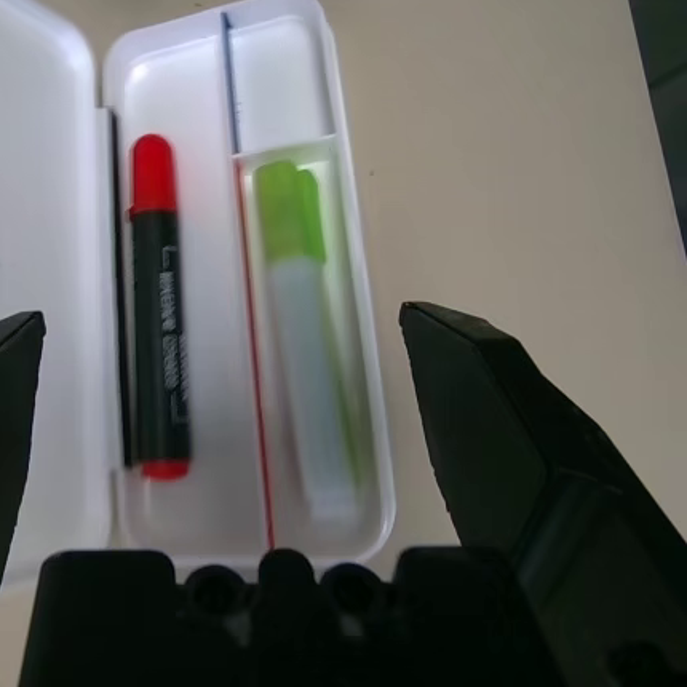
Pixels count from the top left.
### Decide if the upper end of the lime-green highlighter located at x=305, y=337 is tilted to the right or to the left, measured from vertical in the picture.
to the left

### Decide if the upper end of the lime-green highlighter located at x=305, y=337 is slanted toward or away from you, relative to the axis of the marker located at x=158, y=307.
toward me

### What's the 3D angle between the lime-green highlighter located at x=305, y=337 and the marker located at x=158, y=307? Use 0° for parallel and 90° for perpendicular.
10 degrees

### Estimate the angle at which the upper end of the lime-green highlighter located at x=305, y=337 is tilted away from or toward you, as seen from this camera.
away from me by 2 degrees

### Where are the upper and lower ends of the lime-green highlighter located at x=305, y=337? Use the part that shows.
x=280, y=160 and x=331, y=521

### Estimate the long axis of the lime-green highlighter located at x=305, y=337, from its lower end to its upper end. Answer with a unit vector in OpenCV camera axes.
[-0.14, -0.99, 0.01]

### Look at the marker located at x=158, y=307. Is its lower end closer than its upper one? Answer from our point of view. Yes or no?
yes

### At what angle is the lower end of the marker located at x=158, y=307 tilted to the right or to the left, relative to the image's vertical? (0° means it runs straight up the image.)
to the right by 2 degrees

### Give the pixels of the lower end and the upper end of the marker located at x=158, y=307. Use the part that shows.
x=165, y=480 and x=151, y=134

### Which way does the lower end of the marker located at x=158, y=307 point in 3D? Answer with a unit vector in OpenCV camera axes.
[0.11, 0.98, -0.19]

